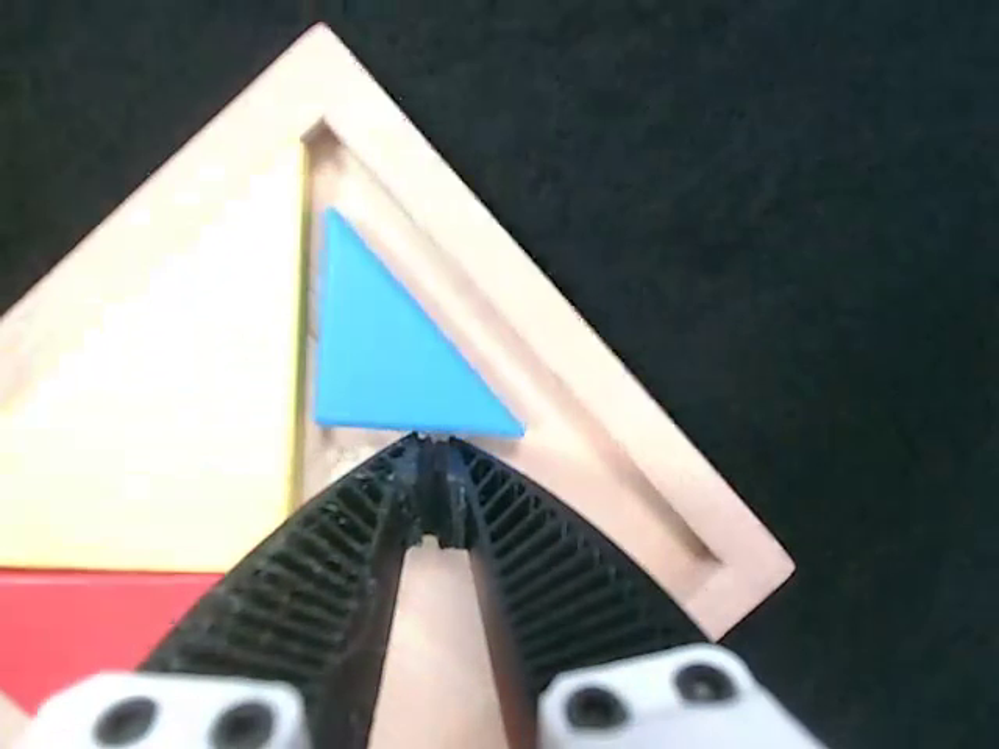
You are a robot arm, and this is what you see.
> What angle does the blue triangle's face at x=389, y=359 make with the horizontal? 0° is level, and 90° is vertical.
4°
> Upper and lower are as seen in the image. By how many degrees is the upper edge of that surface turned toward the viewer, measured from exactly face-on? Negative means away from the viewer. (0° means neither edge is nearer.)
4
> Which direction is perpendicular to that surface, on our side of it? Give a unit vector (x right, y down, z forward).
x=0.11, y=0.08, z=-0.99
